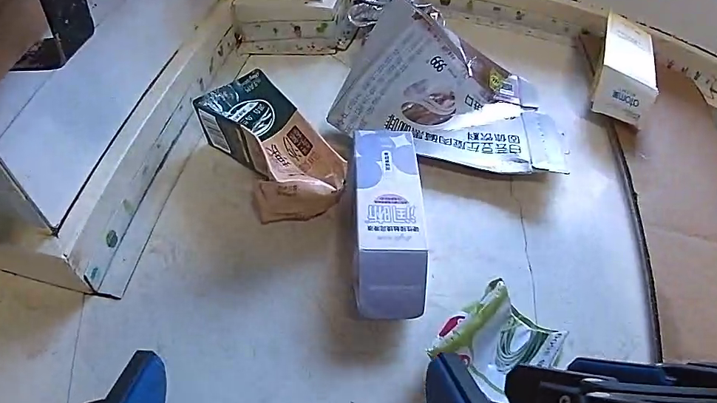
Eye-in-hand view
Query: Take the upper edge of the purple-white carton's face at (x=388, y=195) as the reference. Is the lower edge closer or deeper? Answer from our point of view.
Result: closer
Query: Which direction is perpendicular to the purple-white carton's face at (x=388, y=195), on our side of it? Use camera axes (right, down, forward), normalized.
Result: x=0.07, y=-0.62, z=-0.78
